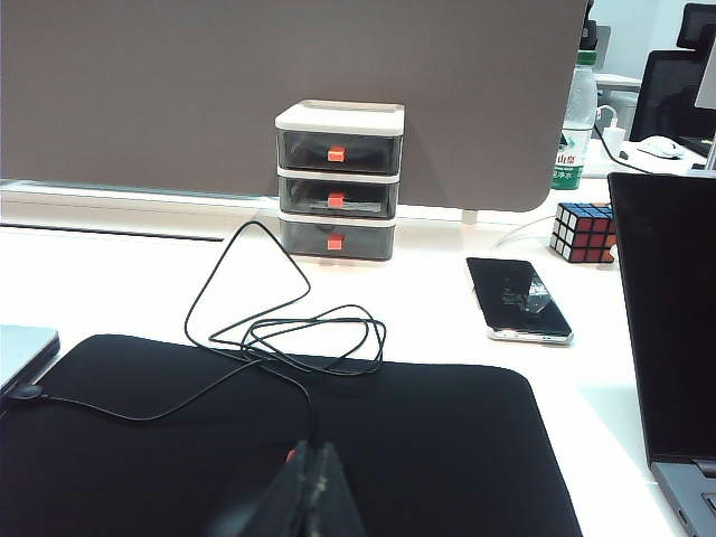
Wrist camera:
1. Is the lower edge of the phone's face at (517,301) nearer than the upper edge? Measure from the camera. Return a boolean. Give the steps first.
Normal (right, down, forward): [0.04, -0.90, -0.43]
Result: true
